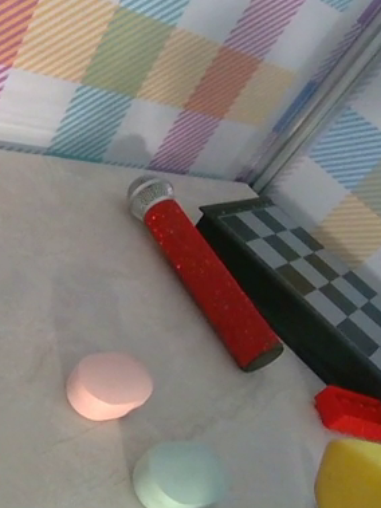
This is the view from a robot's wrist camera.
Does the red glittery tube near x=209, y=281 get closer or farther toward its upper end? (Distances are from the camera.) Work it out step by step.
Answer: Ends: upper x=155, y=203; lower x=266, y=364
Axis, lower to upper (right, down, forward): x=-0.49, y=-0.74, z=0.46
Result: farther
